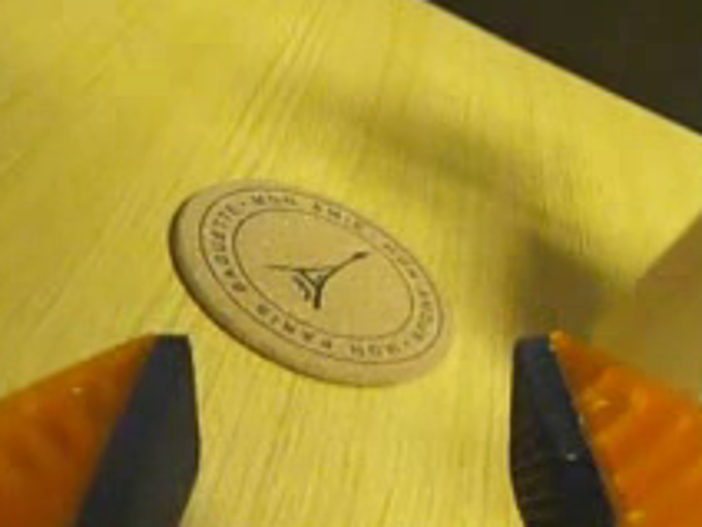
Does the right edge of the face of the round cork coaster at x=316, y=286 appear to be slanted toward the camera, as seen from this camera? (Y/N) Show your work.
Normal (right, down, forward): x=0.46, y=-0.68, z=-0.57
Result: N

